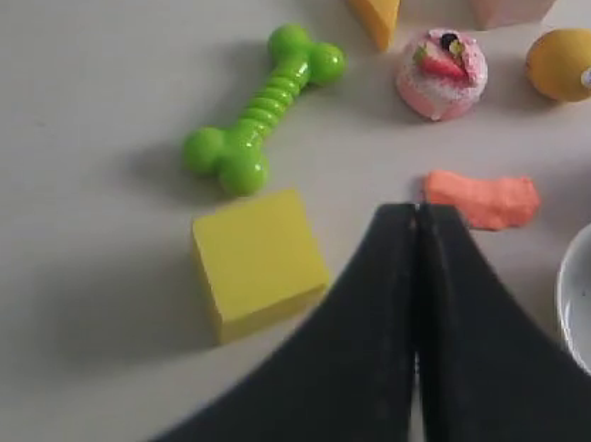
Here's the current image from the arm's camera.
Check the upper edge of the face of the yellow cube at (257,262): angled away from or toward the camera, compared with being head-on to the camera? away
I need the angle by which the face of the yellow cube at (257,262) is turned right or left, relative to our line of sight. right by 3 degrees
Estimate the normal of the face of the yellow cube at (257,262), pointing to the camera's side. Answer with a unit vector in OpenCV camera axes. [0.09, -0.34, -0.93]
